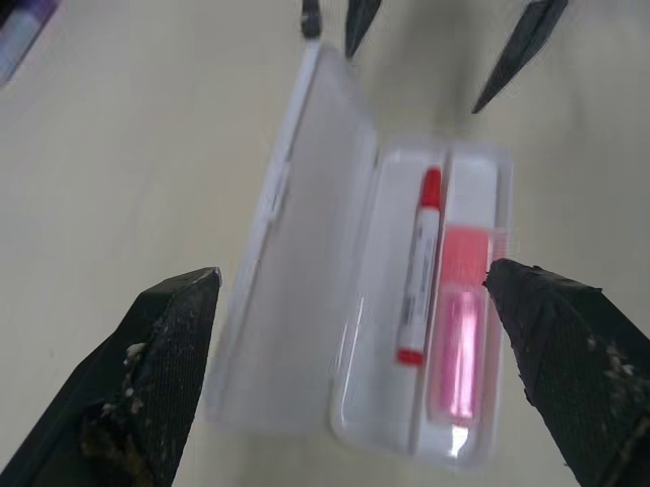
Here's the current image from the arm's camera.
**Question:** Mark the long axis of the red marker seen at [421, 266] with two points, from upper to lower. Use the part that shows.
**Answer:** [435, 168] and [407, 364]

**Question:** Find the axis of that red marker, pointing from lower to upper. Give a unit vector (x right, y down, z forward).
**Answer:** (0.21, -0.91, 0.35)

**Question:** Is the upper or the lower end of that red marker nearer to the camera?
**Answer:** lower

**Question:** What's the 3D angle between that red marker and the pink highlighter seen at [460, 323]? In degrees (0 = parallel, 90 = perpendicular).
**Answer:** 4°

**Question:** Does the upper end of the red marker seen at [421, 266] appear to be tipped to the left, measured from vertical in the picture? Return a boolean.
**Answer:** false

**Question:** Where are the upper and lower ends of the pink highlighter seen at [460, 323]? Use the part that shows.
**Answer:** [464, 228] and [454, 424]

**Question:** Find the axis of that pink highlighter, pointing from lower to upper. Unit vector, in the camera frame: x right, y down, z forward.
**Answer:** (0.16, -0.93, 0.33)

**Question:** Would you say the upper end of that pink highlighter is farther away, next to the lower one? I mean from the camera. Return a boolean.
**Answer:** true

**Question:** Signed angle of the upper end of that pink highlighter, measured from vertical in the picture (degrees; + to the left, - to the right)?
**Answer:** -3

